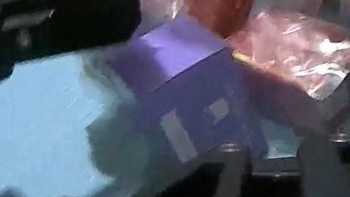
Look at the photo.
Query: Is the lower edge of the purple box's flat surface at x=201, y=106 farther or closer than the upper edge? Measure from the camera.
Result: Farther
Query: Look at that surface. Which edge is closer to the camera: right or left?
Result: Left
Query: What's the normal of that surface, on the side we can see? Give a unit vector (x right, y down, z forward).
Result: x=0.41, y=0.39, z=-0.83
